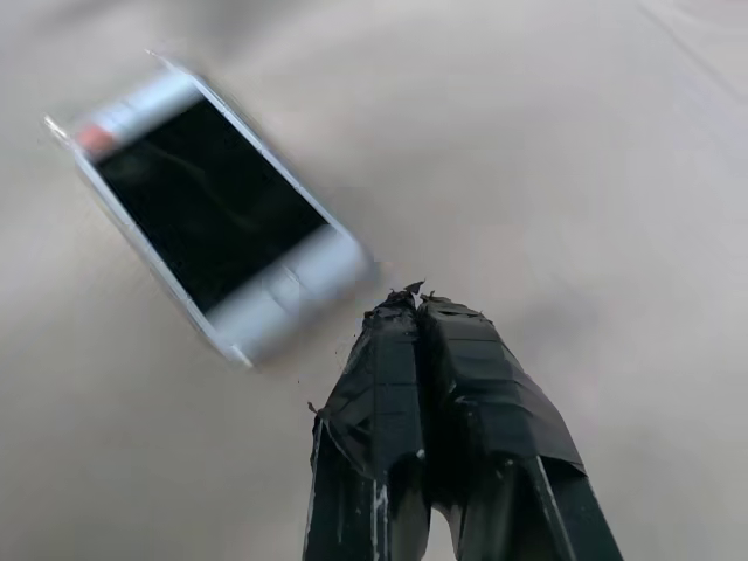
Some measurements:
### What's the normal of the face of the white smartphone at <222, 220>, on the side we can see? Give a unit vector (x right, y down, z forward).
(0.01, -0.37, -0.93)

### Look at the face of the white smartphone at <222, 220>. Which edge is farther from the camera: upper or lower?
upper

